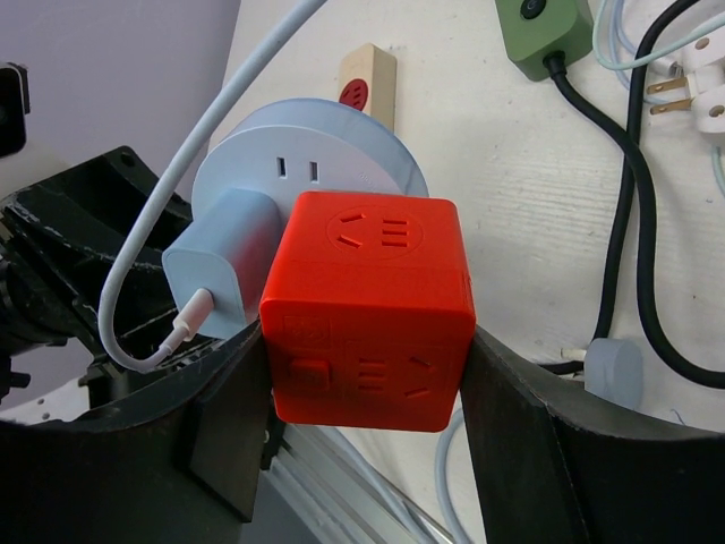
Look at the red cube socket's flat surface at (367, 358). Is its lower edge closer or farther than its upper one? Farther
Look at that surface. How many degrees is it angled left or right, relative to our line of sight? 6 deg left
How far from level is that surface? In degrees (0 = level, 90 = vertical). 54 deg
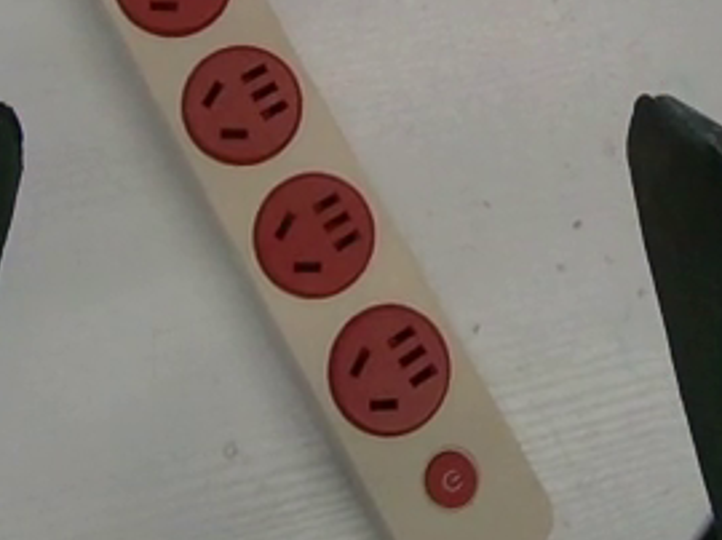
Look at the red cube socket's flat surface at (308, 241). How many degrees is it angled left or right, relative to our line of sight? 11 deg right
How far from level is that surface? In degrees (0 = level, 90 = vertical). 2 deg
